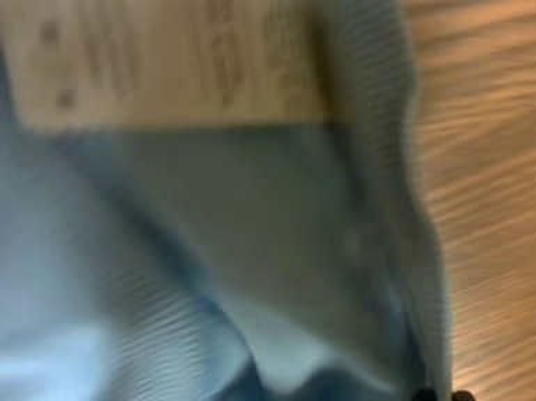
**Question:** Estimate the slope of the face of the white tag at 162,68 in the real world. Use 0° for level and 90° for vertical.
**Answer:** 1°.

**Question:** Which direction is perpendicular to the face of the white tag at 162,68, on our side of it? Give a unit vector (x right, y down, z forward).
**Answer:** (-0.06, 0.37, -0.93)

